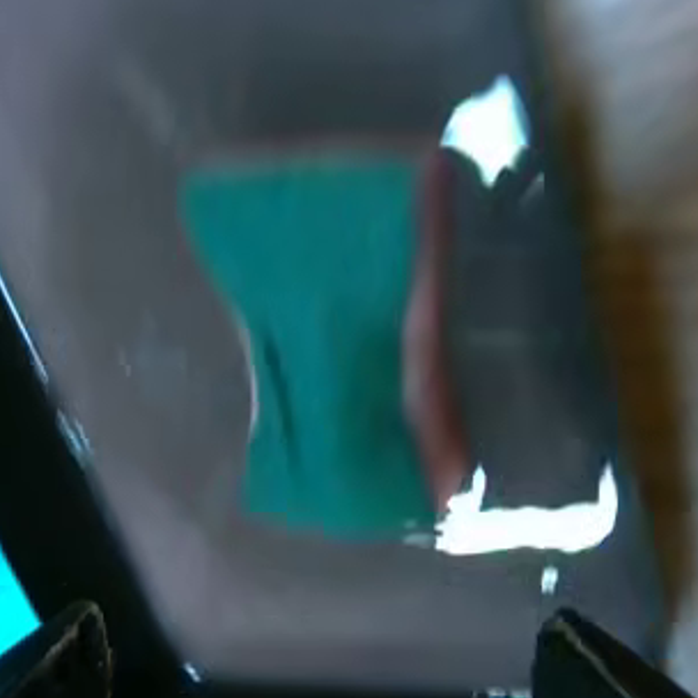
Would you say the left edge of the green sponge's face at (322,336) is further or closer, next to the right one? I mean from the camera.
further
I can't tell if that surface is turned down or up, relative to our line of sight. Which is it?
down
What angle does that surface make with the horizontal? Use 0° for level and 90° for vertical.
1°
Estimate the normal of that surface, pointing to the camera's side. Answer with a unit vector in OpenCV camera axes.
[-0.34, 0.38, -0.86]
